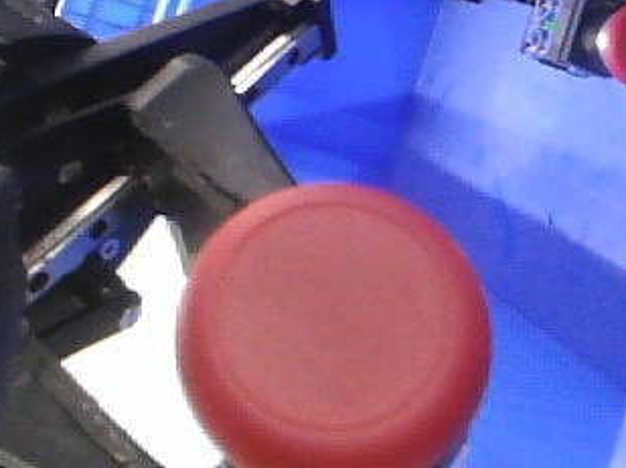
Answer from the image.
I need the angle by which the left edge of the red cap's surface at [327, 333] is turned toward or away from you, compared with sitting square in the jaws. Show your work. Normal (right, down, forward): (-0.02, -0.47, -0.88)
Line between the fingertips: (1.00, -0.02, -0.02)
Result: 0 degrees
